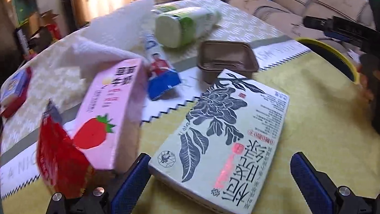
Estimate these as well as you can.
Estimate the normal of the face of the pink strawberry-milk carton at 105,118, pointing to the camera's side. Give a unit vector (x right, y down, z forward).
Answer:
[-0.03, -0.69, -0.73]
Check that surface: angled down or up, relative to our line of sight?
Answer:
up
